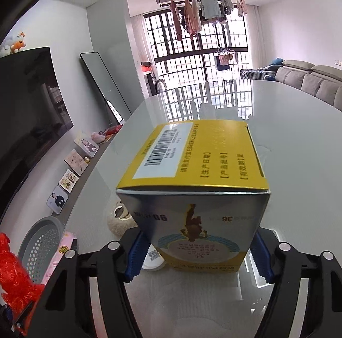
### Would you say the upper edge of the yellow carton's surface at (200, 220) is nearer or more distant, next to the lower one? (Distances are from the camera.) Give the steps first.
Normal (right, down, forward): [-0.22, 0.63, -0.74]
Result: nearer

